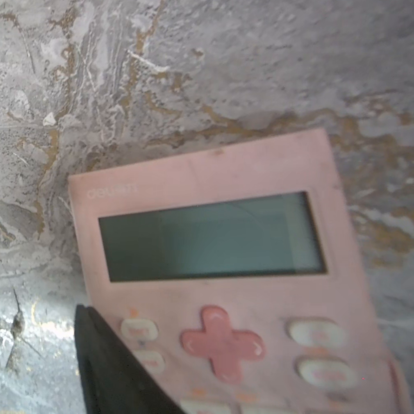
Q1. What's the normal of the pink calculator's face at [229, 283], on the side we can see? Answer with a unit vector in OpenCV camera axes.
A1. x=0.23, y=0.07, z=-0.97

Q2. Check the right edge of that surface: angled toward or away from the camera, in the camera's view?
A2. Away

